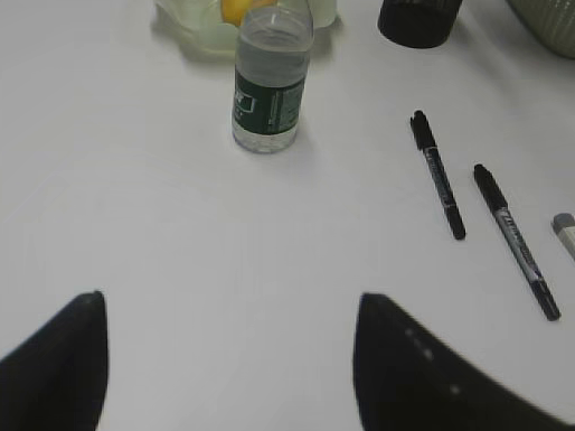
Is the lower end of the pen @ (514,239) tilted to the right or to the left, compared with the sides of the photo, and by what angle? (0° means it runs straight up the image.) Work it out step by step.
Ends: lower (555,319); upper (477,165)
Result: 27 degrees right
